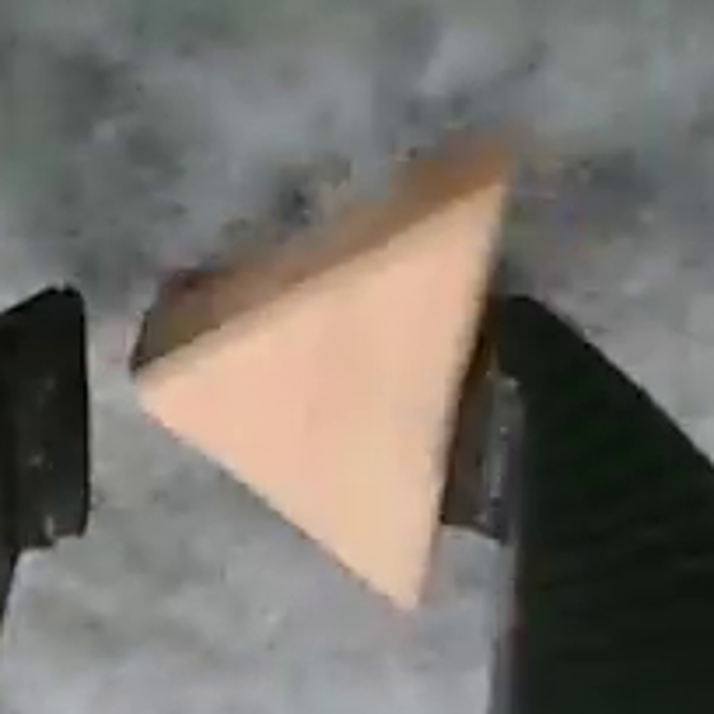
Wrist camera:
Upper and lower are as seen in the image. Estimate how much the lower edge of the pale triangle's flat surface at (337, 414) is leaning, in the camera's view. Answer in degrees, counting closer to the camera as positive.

-42

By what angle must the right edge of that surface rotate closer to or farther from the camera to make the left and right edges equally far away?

Turn it 8 degrees closer to the camera.

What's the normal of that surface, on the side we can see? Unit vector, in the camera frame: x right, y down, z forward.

(0.12, 0.64, -0.76)

